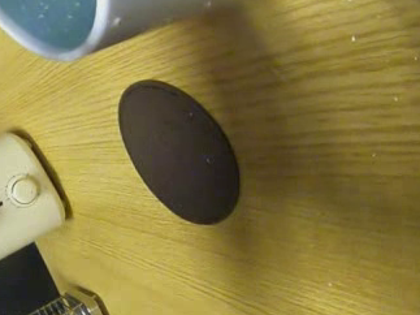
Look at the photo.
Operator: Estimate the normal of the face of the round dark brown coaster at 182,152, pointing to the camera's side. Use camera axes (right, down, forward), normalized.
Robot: [-0.59, 0.47, -0.66]
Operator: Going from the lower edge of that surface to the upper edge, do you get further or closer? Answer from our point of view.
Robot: Closer
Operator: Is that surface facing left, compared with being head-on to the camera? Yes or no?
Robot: Yes
